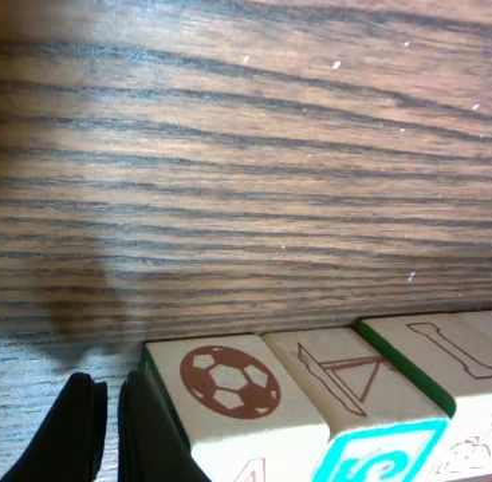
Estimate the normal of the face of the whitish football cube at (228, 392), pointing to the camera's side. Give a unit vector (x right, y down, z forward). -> x=0.19, y=-0.91, z=-0.38
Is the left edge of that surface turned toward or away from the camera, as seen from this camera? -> Toward
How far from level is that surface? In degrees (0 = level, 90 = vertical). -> 87°
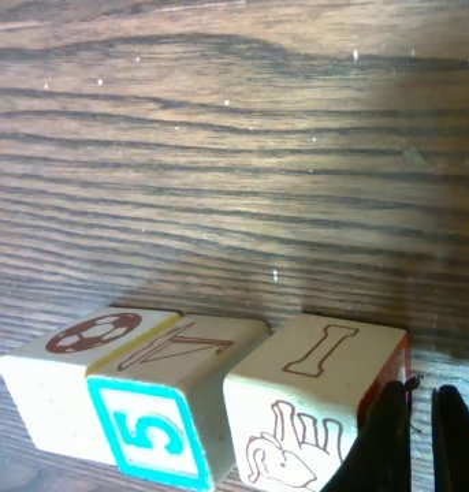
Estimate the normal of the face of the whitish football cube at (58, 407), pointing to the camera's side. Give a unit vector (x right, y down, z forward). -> x=-0.66, y=0.29, z=-0.70
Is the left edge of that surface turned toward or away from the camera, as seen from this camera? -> Away
